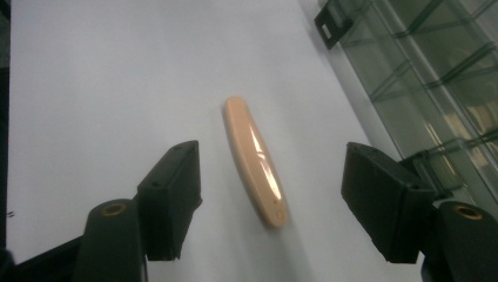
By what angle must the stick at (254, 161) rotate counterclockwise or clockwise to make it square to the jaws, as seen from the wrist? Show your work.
Ends: upper (230, 96); lower (278, 227)
Axis, lower to upper (right, down, forward): [-0.33, -0.89, 0.30]
Fingers: [-0.01, -0.31, 0.95]
Result: Turn it clockwise by 24°.
